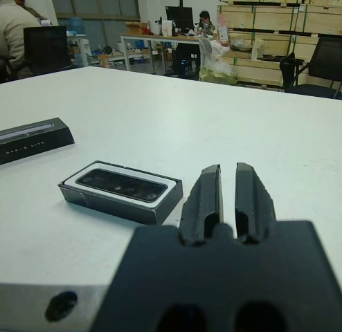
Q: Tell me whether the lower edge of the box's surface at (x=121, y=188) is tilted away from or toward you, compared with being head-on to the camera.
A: Toward
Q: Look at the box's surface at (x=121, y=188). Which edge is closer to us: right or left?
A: Right
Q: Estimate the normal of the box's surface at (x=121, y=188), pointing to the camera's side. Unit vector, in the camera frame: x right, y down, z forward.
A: (-0.10, -0.84, -0.54)
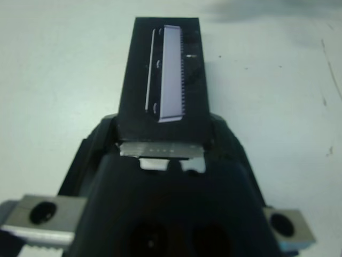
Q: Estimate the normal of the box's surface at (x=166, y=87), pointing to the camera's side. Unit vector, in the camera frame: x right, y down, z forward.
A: (0.03, -0.40, -0.92)
